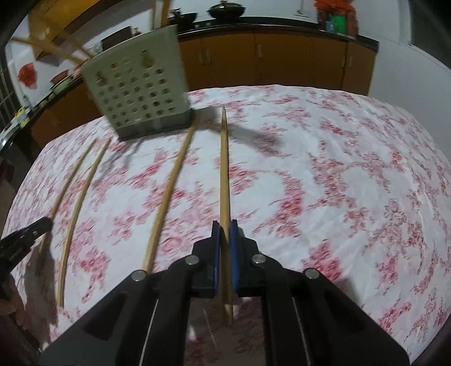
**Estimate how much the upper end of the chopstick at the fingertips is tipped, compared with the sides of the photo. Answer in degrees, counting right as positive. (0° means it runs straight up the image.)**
-1

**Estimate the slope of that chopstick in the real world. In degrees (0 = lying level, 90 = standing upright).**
1 deg

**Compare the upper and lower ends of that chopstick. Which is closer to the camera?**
lower

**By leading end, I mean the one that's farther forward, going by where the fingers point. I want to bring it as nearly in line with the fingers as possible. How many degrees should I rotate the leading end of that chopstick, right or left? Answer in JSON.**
{"turn": "none", "degrees": 0}

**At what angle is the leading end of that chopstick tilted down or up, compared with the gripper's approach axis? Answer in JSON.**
{"direction": "up", "degrees": 36}

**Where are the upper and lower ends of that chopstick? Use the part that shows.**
(224, 107) and (226, 326)

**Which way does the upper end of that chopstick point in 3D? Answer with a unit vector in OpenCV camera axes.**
[-0.01, -0.77, 0.63]

